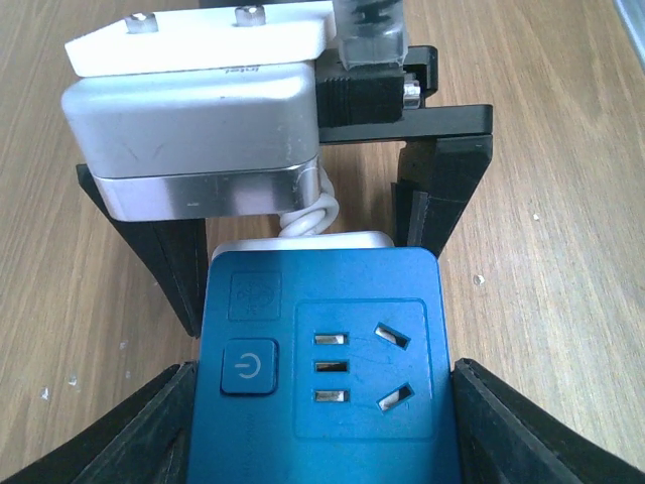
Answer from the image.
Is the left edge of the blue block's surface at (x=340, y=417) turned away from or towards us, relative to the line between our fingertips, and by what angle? Away by 2°.
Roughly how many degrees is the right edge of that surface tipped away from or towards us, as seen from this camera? Towards by 1°.
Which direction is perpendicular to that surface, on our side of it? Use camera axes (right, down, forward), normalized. [-0.05, -0.43, -0.90]
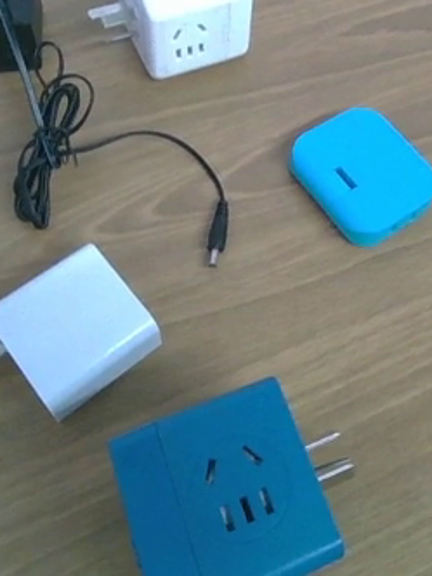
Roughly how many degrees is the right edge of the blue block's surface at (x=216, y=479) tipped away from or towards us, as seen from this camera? 0°.
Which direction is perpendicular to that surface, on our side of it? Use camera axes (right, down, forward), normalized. [0.00, -0.42, -0.91]
